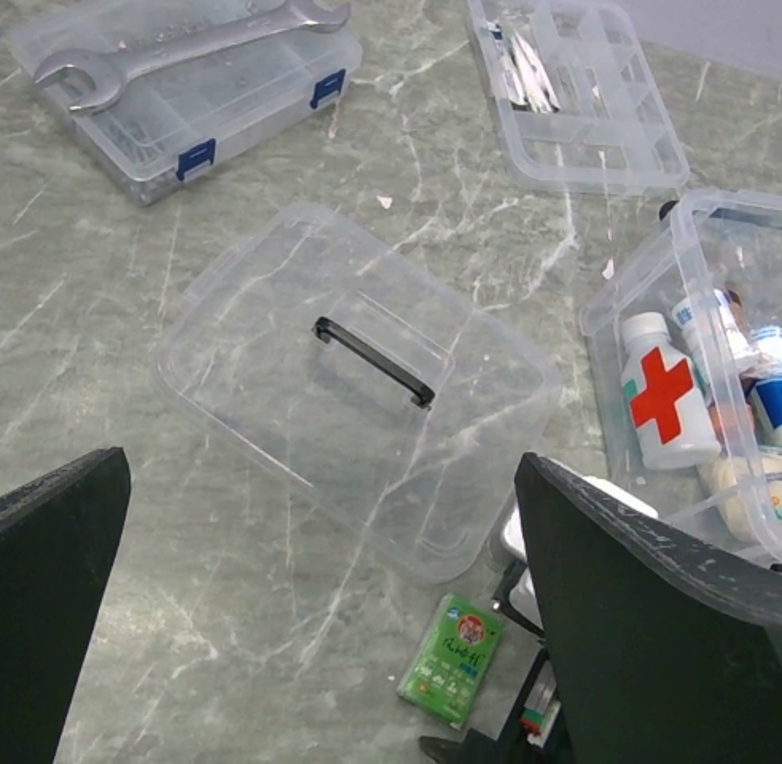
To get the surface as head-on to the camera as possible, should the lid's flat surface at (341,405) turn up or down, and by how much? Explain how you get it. Normal (right, down, forward): [0.28, -0.41, -0.87]
Result: Turn it down by 23 deg
